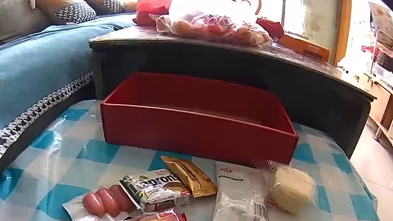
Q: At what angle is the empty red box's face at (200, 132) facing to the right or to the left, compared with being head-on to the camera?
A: To the left by 5 degrees.
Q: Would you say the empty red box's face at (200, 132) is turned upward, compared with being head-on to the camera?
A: No.
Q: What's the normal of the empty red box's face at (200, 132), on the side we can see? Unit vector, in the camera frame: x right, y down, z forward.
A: (-0.08, 0.40, -0.91)
